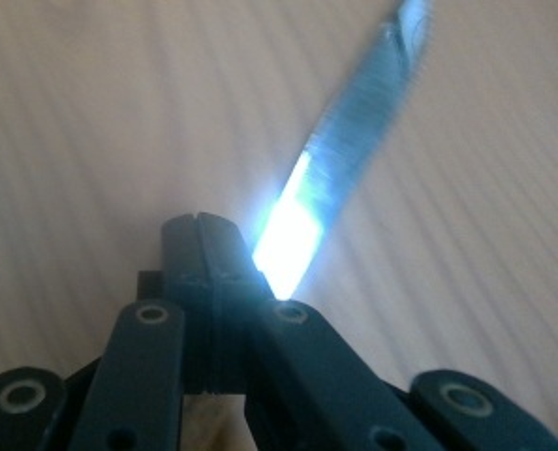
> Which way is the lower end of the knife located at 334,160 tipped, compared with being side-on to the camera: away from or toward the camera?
Toward the camera
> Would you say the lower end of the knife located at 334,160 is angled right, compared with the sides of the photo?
Nope
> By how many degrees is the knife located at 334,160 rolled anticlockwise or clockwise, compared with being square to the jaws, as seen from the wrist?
33° clockwise
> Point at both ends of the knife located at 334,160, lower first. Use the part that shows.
258,287 and 428,0
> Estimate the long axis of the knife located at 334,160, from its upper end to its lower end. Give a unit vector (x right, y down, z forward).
(-0.49, 0.85, -0.20)
